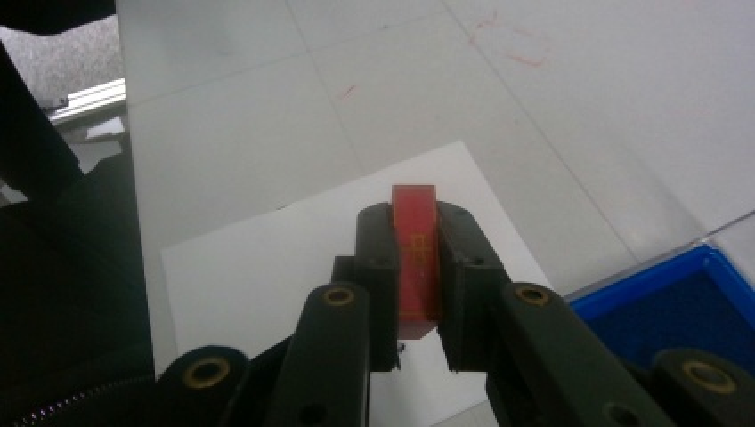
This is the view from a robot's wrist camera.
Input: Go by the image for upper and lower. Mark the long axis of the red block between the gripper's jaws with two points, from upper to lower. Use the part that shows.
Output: (416,185) and (420,339)
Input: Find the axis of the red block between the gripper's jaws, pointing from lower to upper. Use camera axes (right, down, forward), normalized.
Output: (0.02, -0.91, 0.42)
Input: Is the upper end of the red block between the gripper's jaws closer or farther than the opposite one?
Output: farther
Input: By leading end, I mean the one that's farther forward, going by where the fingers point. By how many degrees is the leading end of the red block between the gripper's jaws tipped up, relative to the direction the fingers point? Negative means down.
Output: 47
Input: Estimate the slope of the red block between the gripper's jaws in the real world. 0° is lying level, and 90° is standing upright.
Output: 2°
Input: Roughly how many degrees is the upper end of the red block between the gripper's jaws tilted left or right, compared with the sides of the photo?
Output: 1° left
